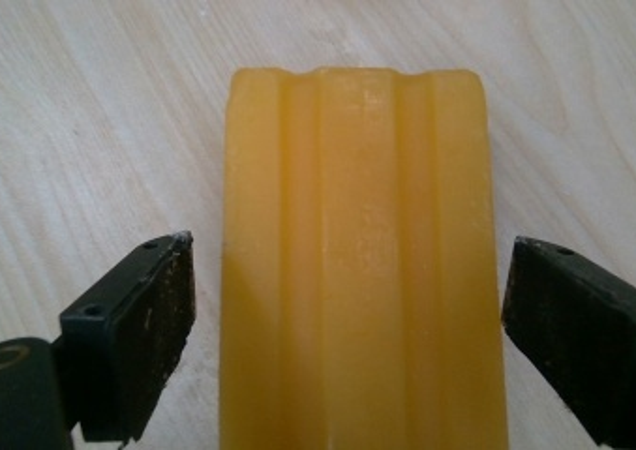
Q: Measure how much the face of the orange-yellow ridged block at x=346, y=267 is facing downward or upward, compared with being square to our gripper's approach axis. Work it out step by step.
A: Normal (right, down, forward): [0.05, -0.13, -0.99]
Fingers: [-0.03, -0.31, 0.95]
Result: up by 25°
